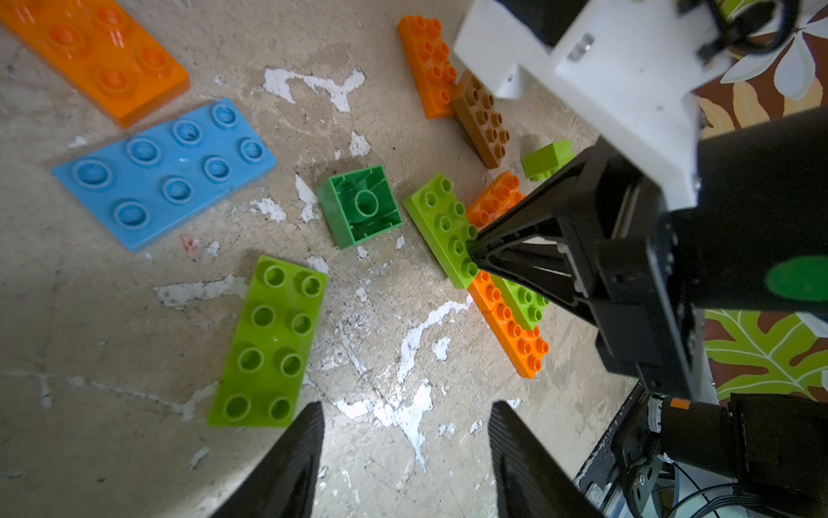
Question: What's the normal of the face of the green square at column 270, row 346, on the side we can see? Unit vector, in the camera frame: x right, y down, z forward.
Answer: (0.59, -0.16, -0.79)

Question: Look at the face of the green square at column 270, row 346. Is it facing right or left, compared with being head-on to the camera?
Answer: Right.

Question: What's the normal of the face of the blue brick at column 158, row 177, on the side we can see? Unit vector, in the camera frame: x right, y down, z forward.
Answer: (0.57, -0.14, -0.81)

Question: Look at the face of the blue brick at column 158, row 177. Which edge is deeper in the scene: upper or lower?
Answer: Upper.

